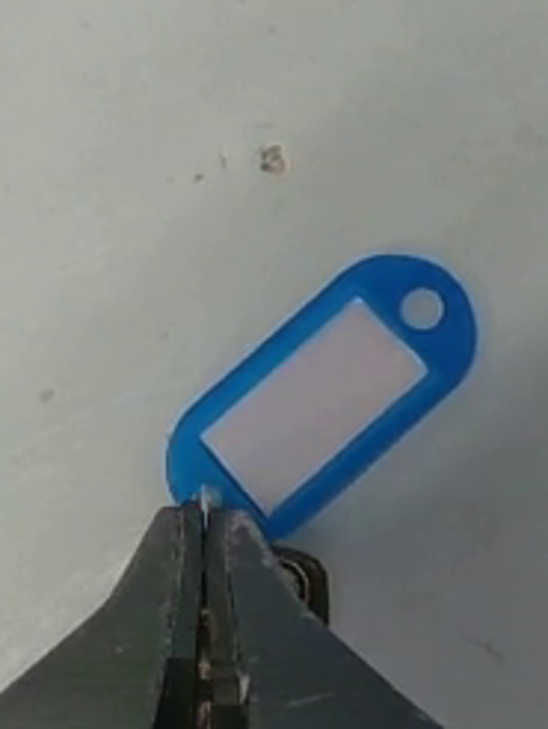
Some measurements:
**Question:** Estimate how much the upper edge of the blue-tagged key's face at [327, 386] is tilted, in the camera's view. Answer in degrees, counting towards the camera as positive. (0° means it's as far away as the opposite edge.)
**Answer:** -6

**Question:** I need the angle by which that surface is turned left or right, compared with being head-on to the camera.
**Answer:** left by 3°

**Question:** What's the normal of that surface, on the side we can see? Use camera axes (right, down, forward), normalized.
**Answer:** x=-0.09, y=-0.13, z=-0.99

